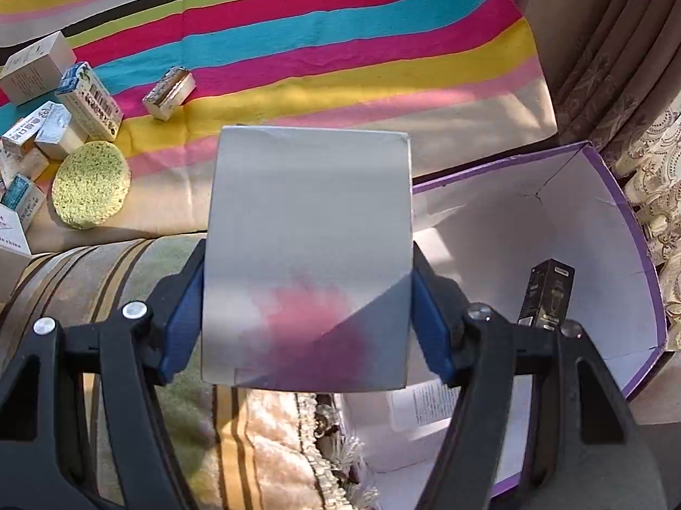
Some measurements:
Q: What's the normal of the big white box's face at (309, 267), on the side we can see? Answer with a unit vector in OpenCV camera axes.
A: (0.12, 0.00, -0.99)
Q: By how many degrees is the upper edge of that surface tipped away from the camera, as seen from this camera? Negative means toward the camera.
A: -2
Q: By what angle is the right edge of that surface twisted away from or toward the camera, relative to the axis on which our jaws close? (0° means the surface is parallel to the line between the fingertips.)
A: Away by 1°
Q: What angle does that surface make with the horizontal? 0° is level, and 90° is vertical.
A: 16°
